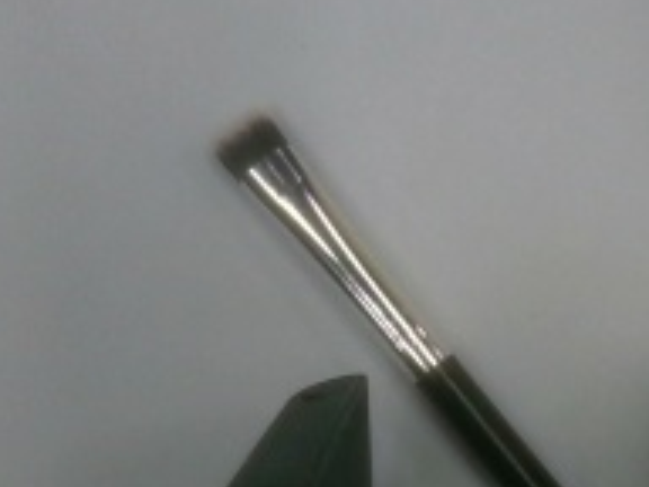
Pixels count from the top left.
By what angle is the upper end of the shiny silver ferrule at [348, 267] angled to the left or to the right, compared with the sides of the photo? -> 40° to the left
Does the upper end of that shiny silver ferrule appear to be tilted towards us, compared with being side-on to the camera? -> no
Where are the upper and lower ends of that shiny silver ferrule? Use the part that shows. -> [257, 157] and [432, 368]
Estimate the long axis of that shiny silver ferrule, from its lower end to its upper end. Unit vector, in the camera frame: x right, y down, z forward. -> x=-0.62, y=-0.75, z=0.22
